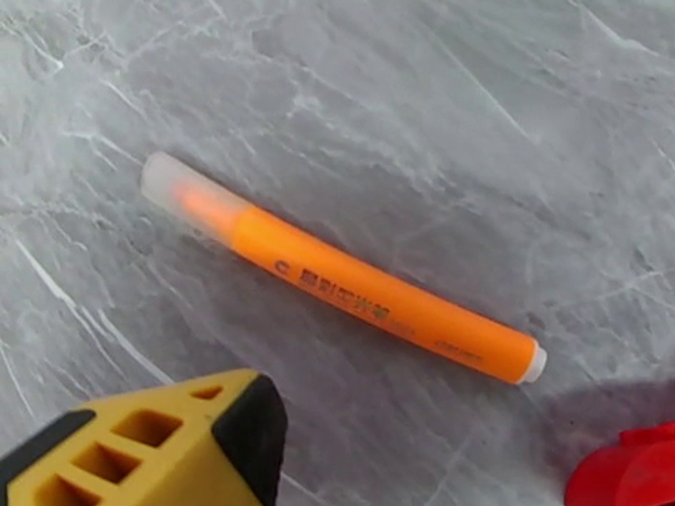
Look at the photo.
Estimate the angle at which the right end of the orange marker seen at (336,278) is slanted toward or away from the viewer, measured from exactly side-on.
toward by 3 degrees
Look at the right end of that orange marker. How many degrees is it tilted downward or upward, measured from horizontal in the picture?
down by 27 degrees
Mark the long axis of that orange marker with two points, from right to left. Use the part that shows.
(542,370) and (146,165)
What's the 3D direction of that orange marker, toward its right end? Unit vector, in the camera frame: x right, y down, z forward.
x=0.89, y=0.45, z=-0.07
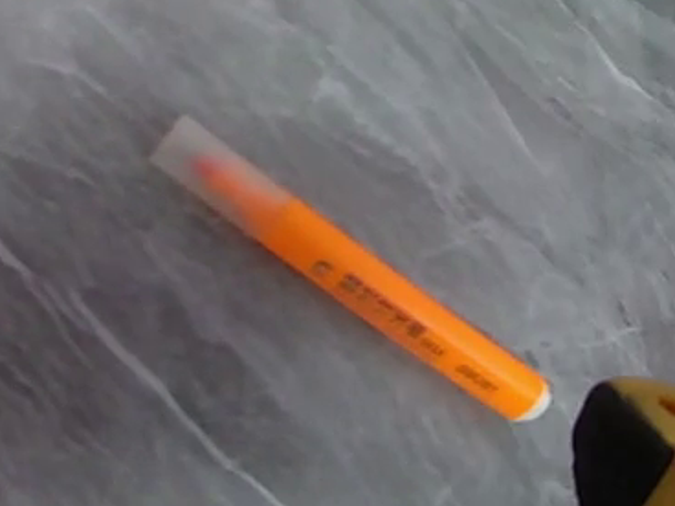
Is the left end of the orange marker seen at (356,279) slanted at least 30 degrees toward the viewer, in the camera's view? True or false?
false
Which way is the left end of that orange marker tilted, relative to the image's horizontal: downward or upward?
up
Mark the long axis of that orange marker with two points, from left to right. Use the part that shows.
(166,137) and (545,410)
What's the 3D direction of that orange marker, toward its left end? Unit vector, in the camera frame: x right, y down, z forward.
x=-0.78, y=-0.58, z=-0.24
